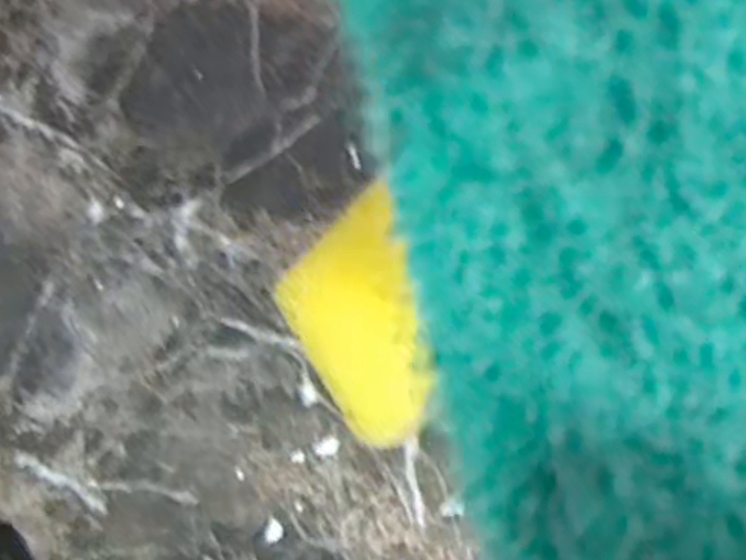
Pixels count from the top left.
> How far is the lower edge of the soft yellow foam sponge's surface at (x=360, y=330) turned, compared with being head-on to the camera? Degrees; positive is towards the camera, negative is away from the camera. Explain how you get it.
Normal (right, down, forward): (-0.61, -0.04, -0.79)
Result: 0
